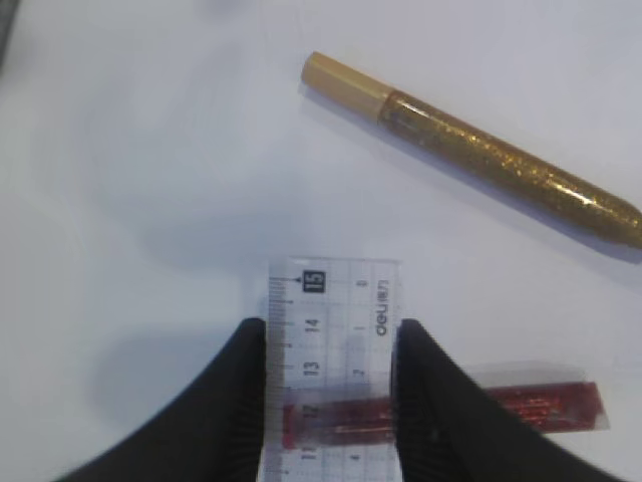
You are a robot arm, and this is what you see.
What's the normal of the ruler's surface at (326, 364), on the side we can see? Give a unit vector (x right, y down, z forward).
[-0.03, 0.06, -1.00]

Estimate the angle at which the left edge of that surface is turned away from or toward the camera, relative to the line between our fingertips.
1 deg away

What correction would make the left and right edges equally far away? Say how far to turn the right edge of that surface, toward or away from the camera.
turn it 1 deg away from the camera

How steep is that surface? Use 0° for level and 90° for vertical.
11 deg

